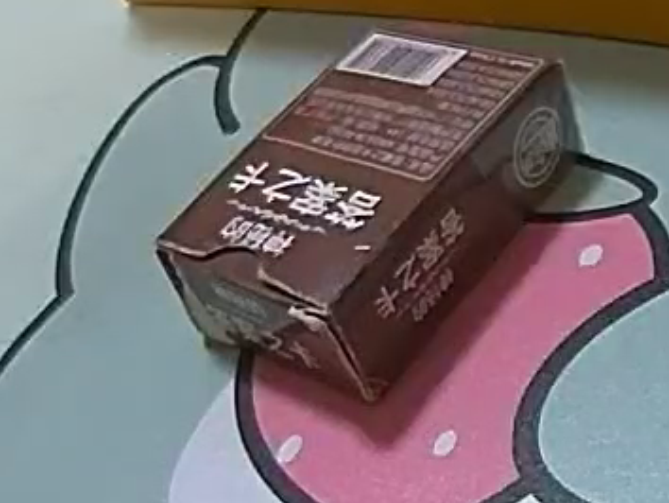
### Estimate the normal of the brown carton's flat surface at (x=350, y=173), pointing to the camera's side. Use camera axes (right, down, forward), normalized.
x=-0.34, y=-0.70, z=-0.63

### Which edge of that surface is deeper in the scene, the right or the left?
left

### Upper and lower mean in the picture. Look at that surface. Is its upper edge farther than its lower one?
yes

